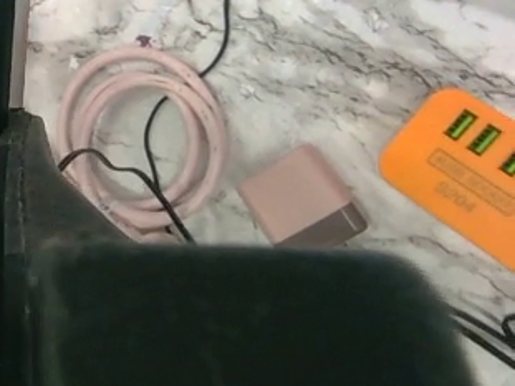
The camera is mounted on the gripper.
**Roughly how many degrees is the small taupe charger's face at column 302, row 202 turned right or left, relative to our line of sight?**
10° left

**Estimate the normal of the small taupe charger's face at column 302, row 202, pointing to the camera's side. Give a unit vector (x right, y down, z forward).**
(-0.22, 0.07, -0.97)

